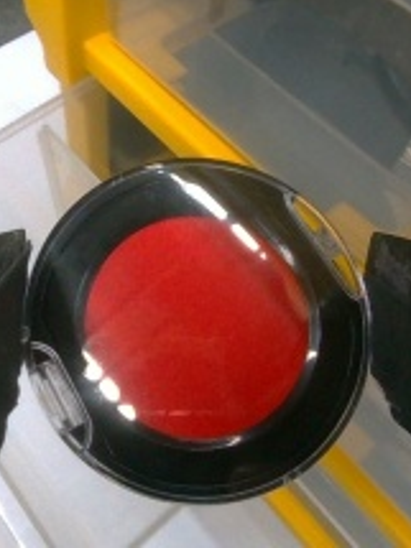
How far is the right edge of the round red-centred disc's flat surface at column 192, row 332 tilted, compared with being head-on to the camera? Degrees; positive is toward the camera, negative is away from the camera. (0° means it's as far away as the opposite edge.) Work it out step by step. Normal (right, down, forward): x=0.08, y=-0.27, z=-0.96
Result: -3
